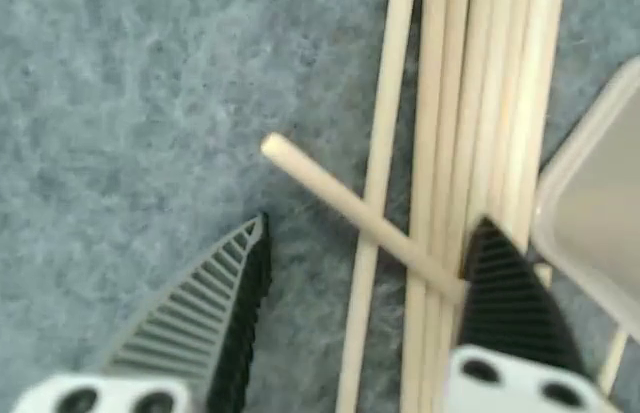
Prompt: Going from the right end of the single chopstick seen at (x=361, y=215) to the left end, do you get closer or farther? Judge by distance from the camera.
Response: Closer.

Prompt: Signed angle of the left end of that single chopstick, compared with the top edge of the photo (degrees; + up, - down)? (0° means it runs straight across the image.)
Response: 39

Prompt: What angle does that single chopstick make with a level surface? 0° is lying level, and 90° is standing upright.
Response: 0°.

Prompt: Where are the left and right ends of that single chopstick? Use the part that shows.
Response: (x=265, y=137) and (x=465, y=299)

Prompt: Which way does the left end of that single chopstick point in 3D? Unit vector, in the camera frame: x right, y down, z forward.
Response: (-0.73, -0.58, -0.36)

